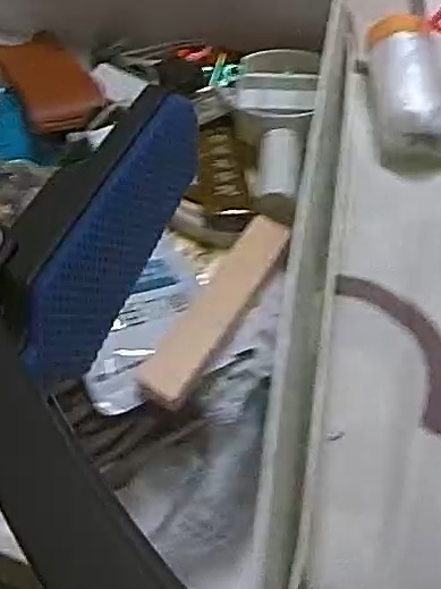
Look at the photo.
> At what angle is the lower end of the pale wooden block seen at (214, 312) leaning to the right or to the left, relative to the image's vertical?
36 degrees to the left.
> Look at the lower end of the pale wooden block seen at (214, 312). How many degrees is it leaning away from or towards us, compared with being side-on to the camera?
26 degrees towards us.
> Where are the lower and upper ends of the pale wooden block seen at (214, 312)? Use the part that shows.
(150, 401) and (279, 222)
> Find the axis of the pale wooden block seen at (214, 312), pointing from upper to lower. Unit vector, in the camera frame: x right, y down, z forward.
x=-0.52, y=0.73, z=-0.44
